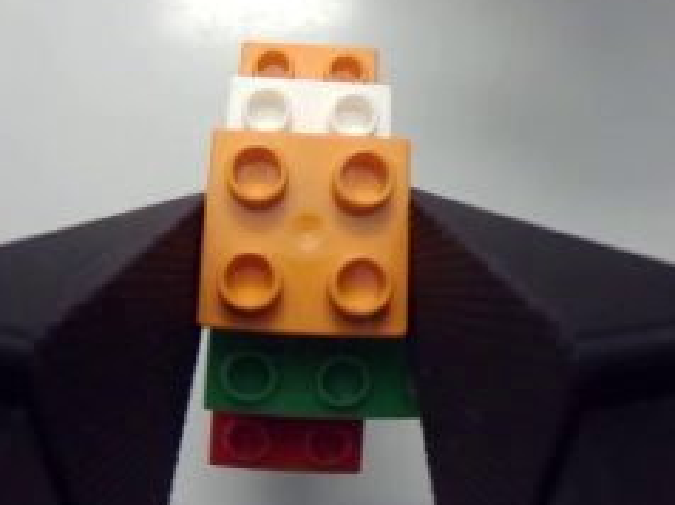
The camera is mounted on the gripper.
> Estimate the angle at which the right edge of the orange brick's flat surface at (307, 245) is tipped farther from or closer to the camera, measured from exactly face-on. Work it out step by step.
Normal (right, down, forward): (0.05, -0.10, -0.99)
Result: 0°.
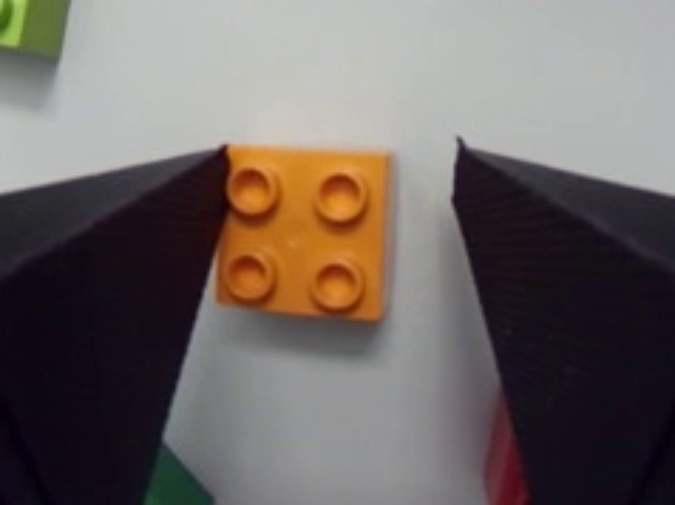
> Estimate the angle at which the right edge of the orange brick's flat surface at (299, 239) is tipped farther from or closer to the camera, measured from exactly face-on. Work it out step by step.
Normal (right, down, forward): (-0.06, 0.16, -0.98)
Result: Closer by 7°.
